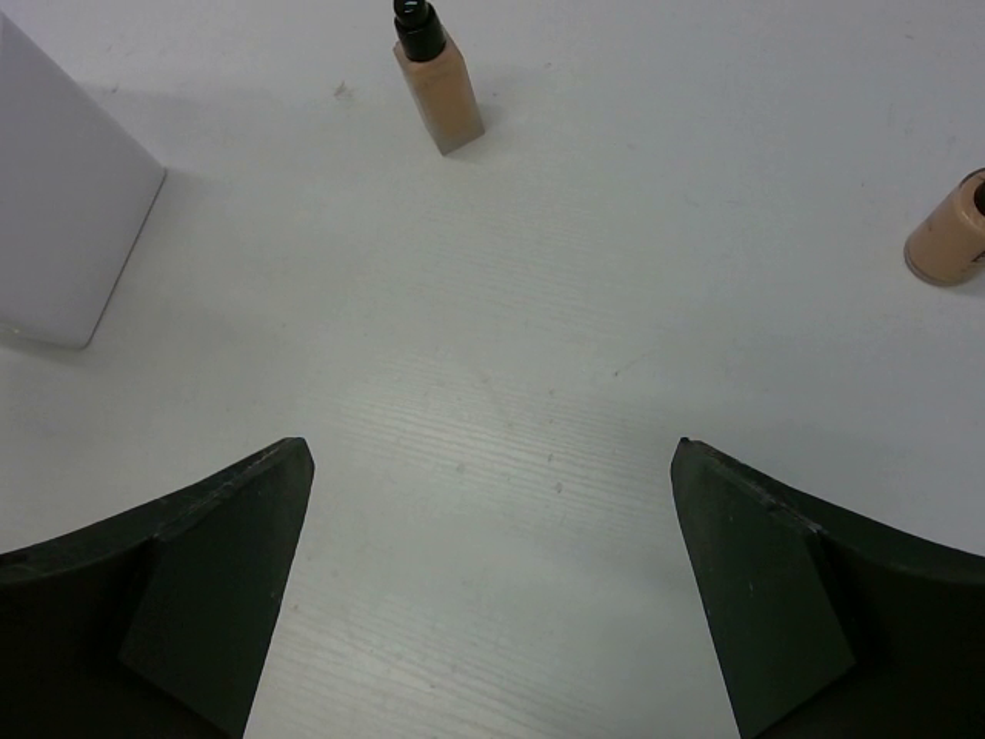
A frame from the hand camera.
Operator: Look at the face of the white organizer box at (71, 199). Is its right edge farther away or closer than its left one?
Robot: farther away
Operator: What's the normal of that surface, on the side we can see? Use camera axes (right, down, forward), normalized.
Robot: x=0.96, y=0.21, z=-0.19
